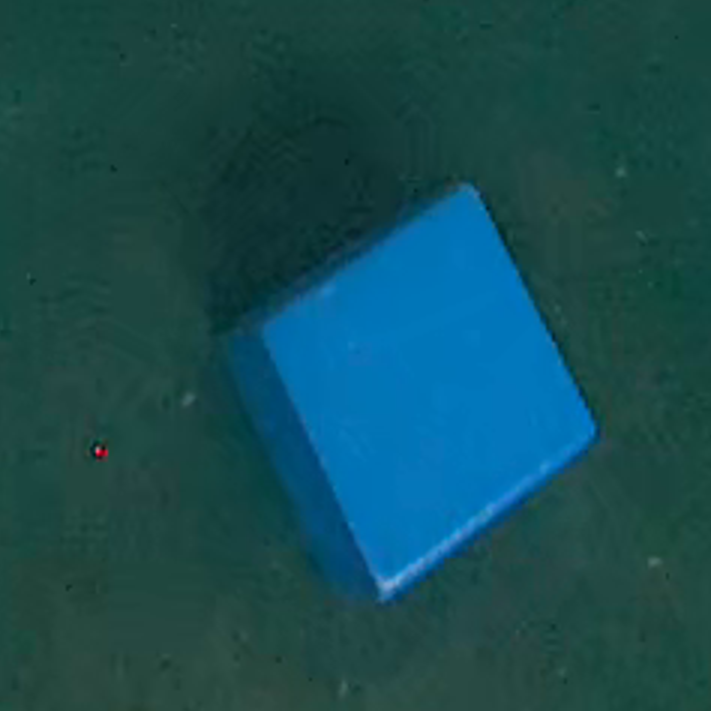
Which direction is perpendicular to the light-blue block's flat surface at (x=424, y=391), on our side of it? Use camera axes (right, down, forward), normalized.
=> x=0.21, y=-0.07, z=-0.97
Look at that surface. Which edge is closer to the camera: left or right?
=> left
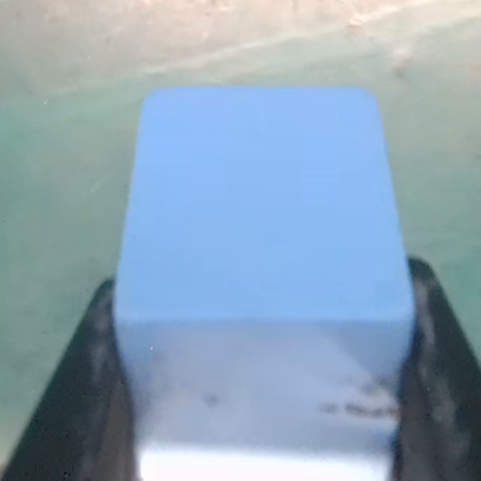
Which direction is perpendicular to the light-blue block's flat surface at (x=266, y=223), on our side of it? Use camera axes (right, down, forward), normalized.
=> x=0.04, y=-0.57, z=-0.82
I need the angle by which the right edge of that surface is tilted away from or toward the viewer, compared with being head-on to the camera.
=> 4° away
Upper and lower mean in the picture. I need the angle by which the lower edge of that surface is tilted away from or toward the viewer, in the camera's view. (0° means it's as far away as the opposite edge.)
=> 36° toward
